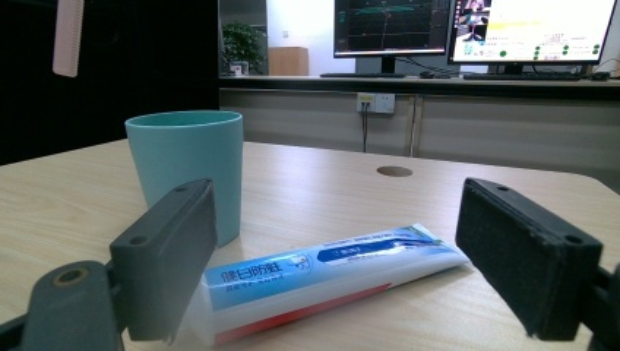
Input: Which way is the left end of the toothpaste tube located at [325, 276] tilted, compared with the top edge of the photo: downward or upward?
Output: Down
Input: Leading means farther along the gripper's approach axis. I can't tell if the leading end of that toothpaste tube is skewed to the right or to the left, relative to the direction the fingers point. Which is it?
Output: Right
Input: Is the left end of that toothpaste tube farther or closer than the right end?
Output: Closer
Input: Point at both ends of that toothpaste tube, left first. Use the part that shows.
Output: [188, 316] and [459, 237]
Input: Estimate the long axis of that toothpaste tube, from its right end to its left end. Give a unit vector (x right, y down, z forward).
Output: [-0.87, 0.09, -0.48]
